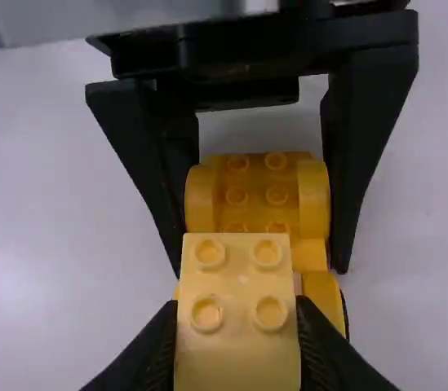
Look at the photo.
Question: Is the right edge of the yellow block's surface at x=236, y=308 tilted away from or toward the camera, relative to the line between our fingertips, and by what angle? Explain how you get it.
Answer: Normal (right, down, forward): [-0.03, -0.53, -0.85]
Line between the fingertips: [1.00, -0.01, -0.06]
Result: 1 degree away from the camera

